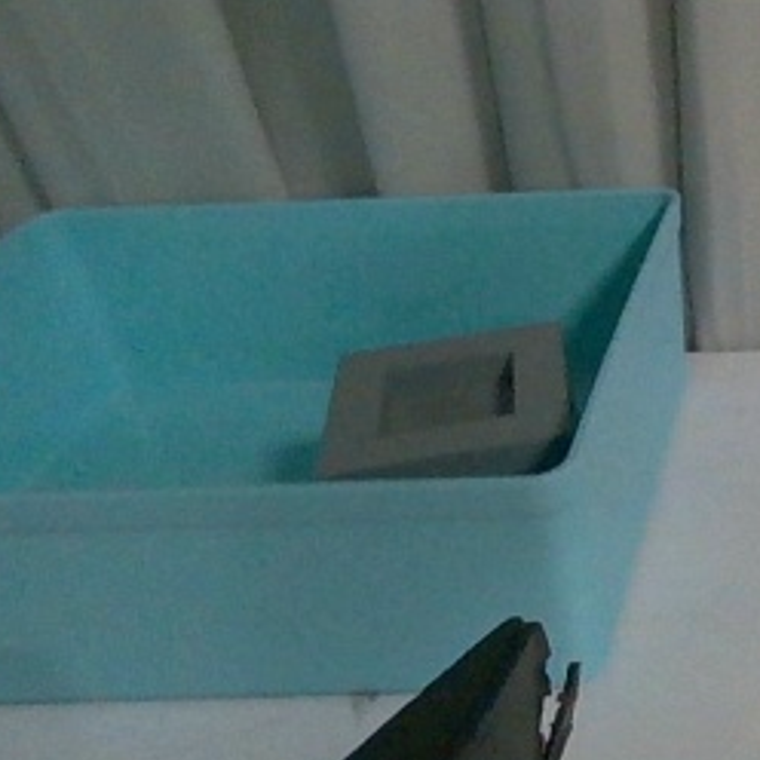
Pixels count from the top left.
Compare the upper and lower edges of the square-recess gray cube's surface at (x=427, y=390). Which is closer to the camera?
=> lower
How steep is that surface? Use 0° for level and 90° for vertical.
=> 2°
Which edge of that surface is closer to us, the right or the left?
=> right
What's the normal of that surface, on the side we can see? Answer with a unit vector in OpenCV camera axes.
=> x=-0.26, y=-0.82, z=-0.51
